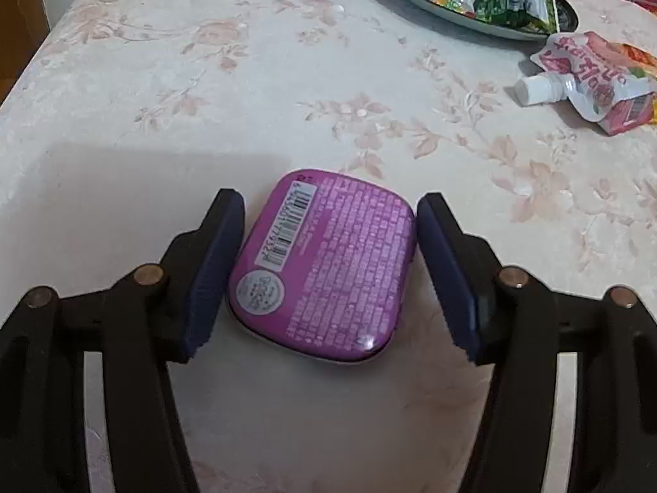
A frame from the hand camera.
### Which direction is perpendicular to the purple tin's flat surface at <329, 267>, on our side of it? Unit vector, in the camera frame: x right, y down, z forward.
[0.06, -0.41, -0.91]

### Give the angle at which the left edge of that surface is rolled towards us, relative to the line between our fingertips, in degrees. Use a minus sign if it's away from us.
2

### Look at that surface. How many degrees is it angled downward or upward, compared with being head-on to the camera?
21° up

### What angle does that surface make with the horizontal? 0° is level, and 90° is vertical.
5°

